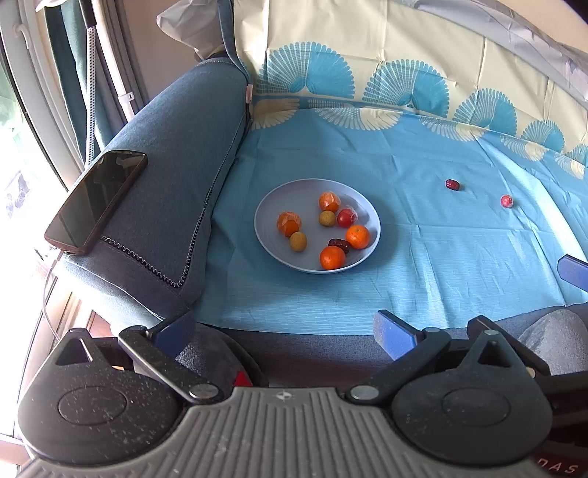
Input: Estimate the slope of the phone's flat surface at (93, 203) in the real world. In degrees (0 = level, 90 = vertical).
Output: 13 deg
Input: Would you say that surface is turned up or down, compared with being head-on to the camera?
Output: up
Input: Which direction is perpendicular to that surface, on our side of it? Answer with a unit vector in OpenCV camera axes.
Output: (0.20, -0.59, -0.78)
